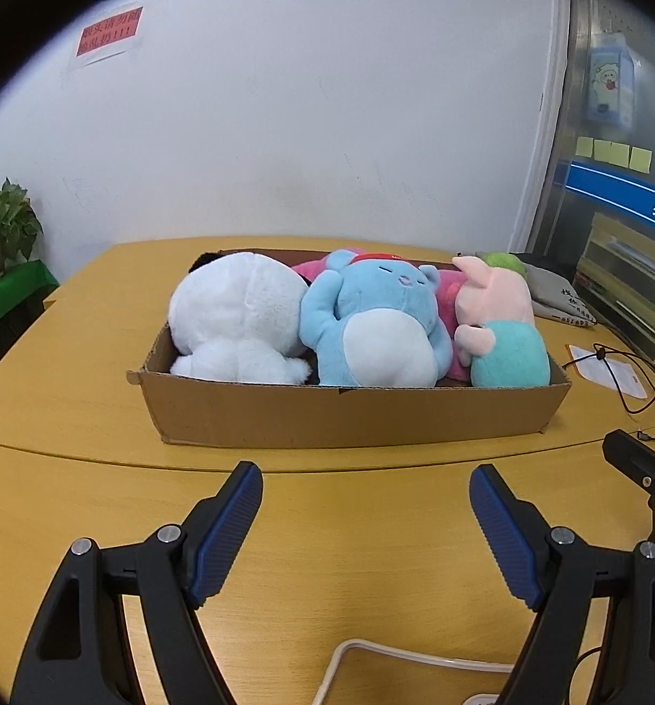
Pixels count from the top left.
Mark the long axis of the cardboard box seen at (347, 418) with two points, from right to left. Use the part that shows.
(570, 408) and (125, 414)
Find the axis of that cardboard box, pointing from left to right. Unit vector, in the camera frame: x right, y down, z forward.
[0.99, 0.02, 0.11]
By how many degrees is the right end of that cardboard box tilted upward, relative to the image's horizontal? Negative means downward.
1
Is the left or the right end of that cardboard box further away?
right
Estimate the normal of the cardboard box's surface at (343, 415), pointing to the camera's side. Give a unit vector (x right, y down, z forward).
[0.08, 0.61, -0.79]
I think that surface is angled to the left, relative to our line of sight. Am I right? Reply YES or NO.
NO
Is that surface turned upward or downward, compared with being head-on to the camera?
down
